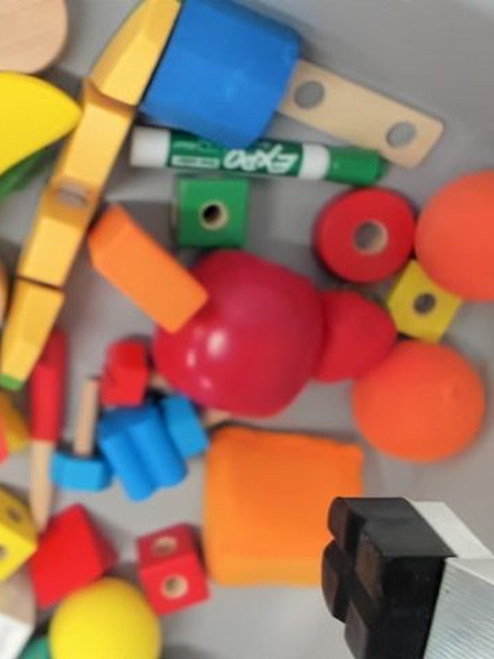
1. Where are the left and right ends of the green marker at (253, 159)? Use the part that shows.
(131, 148) and (384, 169)
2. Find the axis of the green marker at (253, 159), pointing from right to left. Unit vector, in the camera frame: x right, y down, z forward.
[-0.96, -0.08, -0.26]
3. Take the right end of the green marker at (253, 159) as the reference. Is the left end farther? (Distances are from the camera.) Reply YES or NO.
NO
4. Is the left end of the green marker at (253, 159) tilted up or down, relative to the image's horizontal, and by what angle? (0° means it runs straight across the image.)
up by 5 deg
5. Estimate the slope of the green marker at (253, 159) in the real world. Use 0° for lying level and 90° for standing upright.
0 deg
